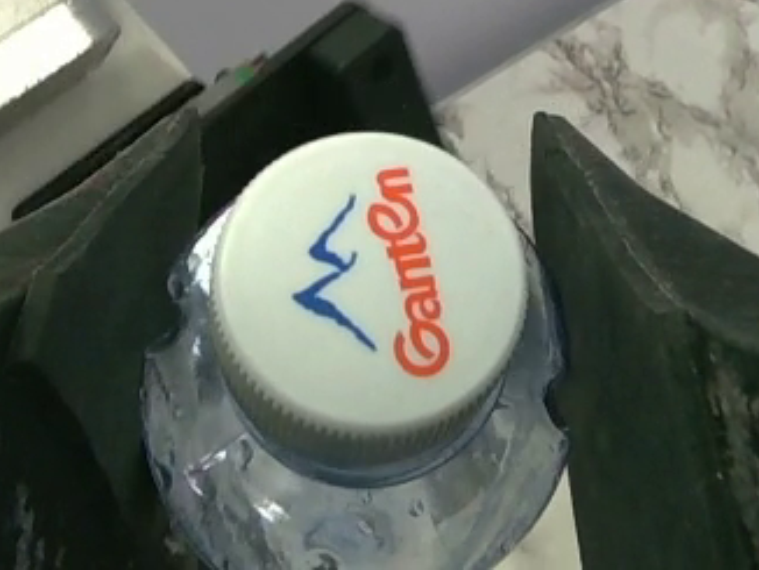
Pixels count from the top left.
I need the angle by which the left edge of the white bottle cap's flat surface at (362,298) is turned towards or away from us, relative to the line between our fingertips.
towards us by 4 deg
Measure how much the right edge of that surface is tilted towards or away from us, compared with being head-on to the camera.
away from us by 1 deg
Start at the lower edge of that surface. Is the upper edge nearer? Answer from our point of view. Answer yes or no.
no
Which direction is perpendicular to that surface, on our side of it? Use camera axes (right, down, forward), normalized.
[0.03, -0.35, -0.94]
